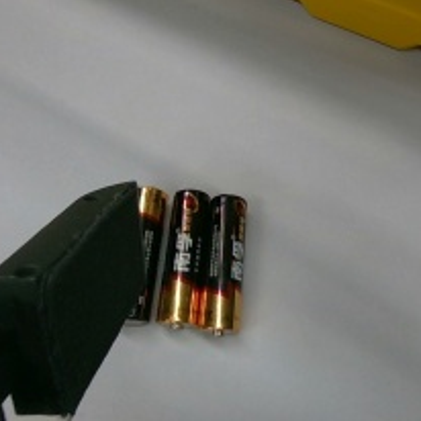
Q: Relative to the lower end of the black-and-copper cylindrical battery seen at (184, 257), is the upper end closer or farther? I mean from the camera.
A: Farther
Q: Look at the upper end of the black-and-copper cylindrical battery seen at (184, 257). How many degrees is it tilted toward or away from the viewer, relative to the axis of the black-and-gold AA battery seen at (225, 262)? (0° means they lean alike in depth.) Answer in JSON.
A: {"direction": "away", "degrees": 2}
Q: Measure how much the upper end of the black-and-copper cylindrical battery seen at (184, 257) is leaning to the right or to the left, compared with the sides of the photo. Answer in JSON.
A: {"direction": "right", "degrees": 8}
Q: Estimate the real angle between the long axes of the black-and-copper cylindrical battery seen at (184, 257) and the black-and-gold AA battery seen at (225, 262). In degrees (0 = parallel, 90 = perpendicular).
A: 2 degrees
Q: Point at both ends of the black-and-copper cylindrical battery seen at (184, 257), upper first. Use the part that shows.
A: (193, 190) and (175, 328)
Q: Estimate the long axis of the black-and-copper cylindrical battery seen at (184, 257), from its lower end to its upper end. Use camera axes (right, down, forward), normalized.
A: (0.10, -0.93, 0.36)
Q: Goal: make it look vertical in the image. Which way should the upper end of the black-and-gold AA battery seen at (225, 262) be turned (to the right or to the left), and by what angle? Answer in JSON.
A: {"turn": "left", "degrees": 7}
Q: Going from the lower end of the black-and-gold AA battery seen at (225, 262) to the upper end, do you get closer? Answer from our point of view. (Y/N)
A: N
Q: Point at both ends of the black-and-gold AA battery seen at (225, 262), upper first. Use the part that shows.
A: (234, 195) and (217, 334)
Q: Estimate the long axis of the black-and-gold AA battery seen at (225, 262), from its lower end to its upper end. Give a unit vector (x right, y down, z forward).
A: (0.13, -0.93, 0.33)
